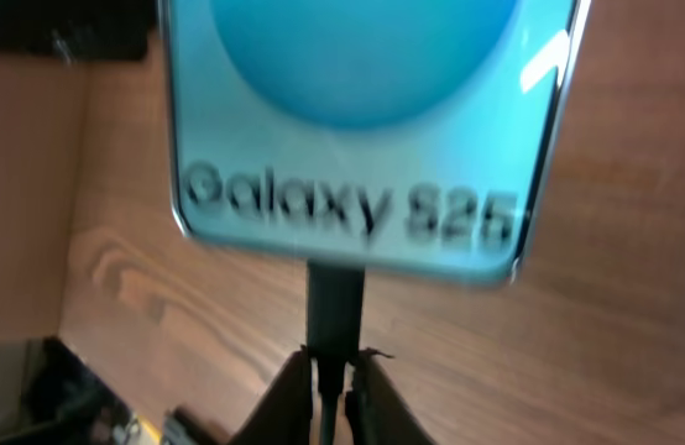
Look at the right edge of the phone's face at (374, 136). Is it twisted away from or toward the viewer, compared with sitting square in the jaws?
Toward.
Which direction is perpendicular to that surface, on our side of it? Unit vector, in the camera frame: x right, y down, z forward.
x=-0.17, y=0.30, z=-0.94
